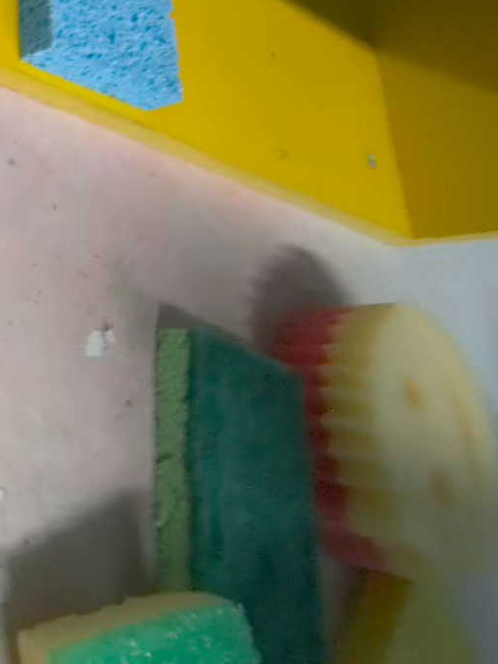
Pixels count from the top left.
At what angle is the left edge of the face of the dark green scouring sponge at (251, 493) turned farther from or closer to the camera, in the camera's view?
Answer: 60 degrees closer
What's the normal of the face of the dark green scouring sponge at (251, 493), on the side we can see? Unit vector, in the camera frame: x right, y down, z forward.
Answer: x=0.88, y=-0.07, z=-0.48
